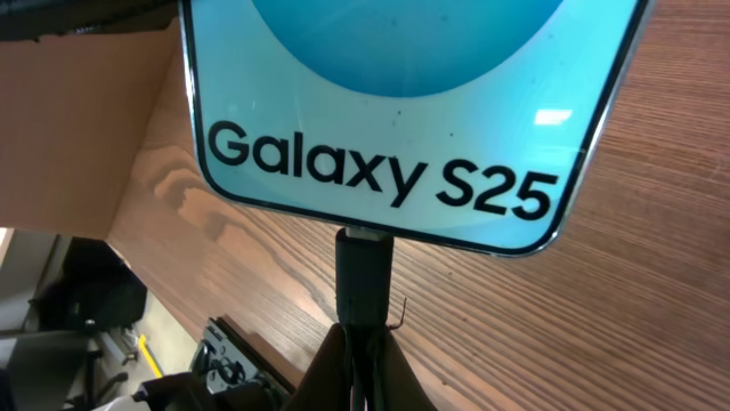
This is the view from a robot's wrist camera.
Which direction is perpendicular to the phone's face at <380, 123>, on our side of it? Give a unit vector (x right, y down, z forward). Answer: (-0.19, 0.37, -0.91)
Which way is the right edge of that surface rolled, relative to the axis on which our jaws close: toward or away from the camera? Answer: toward
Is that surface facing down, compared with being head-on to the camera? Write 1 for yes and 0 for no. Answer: 1
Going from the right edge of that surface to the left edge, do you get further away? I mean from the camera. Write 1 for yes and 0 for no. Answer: 1
